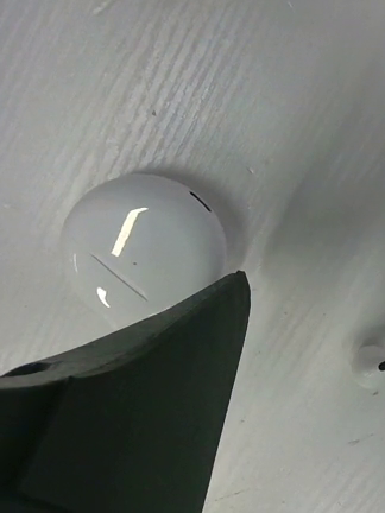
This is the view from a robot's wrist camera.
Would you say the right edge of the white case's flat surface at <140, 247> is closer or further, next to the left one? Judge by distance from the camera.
Closer.
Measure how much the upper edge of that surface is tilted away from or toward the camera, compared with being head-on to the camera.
Toward by 20 degrees.
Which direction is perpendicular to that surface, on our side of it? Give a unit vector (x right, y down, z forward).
(-0.26, 0.33, -0.91)
